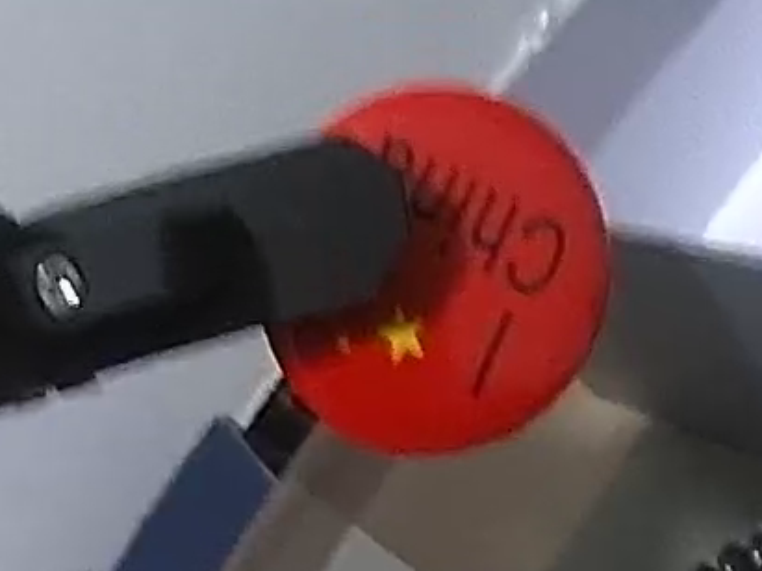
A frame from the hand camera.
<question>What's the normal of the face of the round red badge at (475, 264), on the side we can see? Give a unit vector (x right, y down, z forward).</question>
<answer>(0.01, 0.09, -1.00)</answer>
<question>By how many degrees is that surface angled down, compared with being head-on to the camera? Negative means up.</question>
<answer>4</answer>
